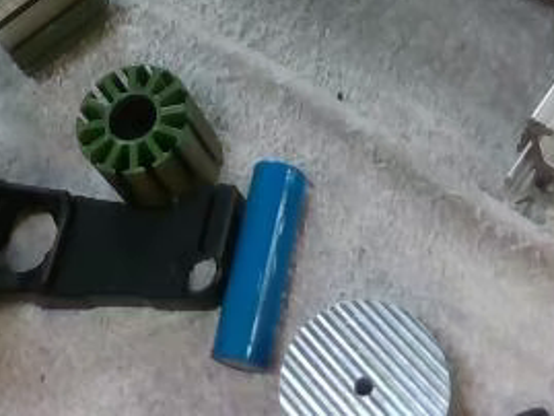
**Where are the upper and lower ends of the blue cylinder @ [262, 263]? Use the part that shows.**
[281, 162] and [242, 369]

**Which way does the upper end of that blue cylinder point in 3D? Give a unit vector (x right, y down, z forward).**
[0.19, -0.94, 0.30]

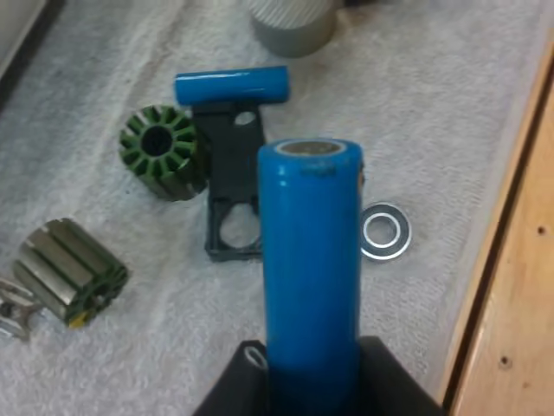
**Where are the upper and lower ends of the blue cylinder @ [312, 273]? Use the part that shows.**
[310, 140] and [315, 415]

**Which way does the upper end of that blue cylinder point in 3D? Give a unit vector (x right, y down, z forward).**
[-0.04, -0.95, -0.32]

